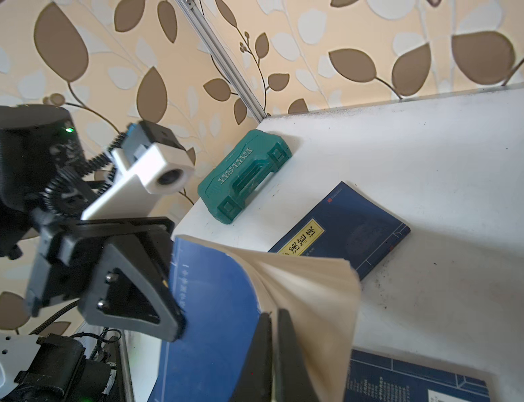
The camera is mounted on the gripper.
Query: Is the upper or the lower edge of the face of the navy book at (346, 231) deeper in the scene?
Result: Upper.
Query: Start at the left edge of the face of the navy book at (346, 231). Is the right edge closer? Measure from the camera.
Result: Yes.
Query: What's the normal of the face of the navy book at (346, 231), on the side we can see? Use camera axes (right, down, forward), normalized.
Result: (-0.55, -0.57, -0.60)
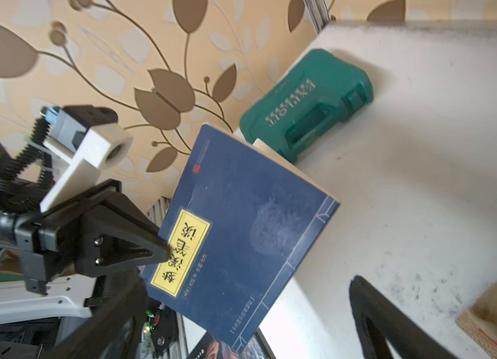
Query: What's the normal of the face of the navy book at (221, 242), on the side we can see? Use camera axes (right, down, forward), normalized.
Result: (-0.16, 0.19, -0.97)
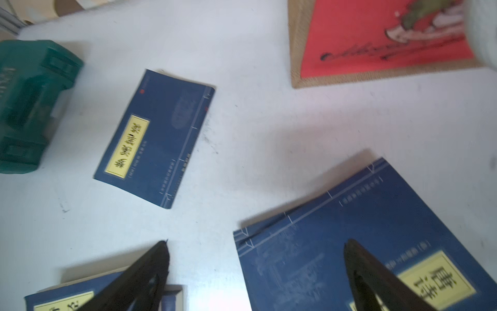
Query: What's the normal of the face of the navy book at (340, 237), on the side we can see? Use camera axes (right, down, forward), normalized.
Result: (-0.28, -0.28, -0.92)
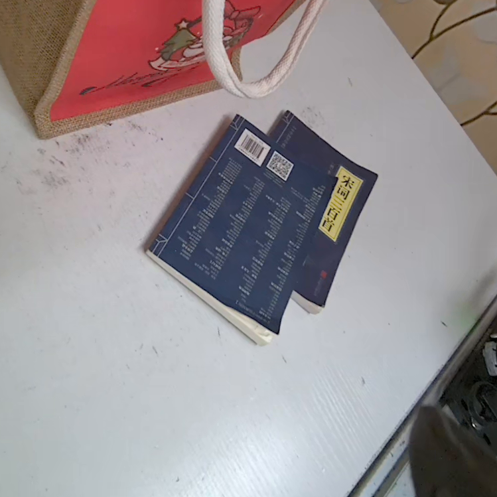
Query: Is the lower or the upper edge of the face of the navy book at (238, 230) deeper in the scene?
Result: Upper.
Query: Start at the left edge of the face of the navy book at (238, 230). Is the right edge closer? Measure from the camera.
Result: No.
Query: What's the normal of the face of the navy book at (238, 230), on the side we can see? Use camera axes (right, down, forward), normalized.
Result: (0.43, -0.35, -0.83)
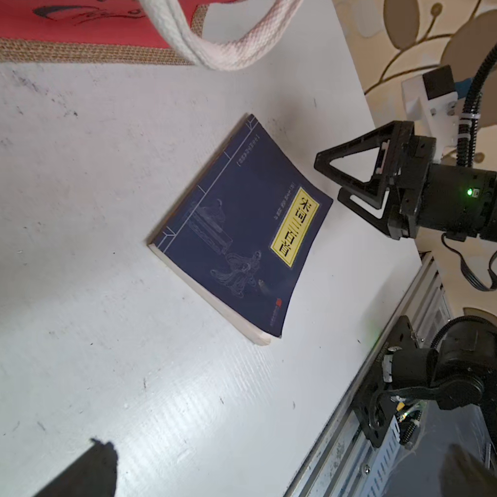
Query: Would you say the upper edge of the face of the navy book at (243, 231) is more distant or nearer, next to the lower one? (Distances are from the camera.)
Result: More distant.
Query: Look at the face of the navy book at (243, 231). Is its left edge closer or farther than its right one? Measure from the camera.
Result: Closer.
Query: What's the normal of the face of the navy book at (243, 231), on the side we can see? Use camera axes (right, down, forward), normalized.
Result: (0.57, -0.30, -0.76)
